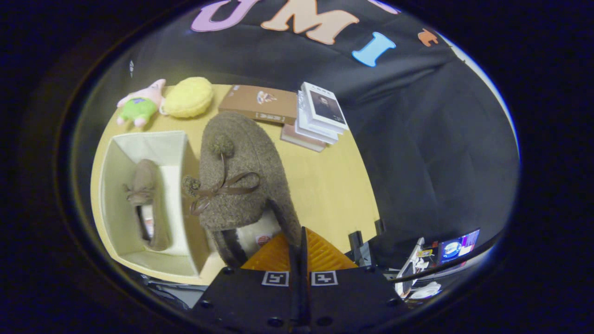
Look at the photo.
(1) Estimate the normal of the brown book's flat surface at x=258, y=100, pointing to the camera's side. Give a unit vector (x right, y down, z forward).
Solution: x=0.30, y=-0.40, z=-0.87
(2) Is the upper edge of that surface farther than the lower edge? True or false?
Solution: True
